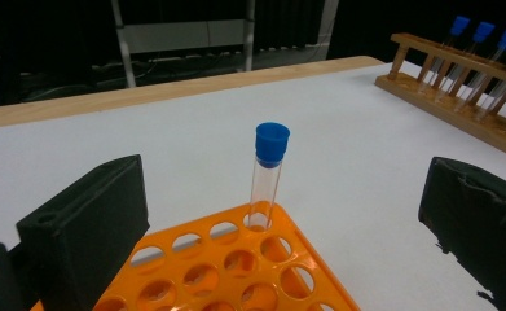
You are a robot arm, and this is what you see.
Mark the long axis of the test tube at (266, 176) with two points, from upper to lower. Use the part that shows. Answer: (274, 122) and (258, 230)
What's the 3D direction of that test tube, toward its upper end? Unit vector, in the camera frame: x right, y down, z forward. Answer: x=0.08, y=-0.77, z=-0.63
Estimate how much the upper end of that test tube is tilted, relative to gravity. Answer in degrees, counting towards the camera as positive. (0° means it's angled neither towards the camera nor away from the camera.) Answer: 1
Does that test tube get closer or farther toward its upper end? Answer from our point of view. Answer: Closer
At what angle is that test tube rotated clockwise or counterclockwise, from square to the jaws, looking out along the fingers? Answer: Clockwise by 5°
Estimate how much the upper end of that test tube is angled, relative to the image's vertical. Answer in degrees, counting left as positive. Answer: -8
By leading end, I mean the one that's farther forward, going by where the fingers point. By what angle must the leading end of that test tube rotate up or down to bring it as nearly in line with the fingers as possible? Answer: Turn it up by 68°
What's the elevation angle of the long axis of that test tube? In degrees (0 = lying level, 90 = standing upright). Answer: 89°
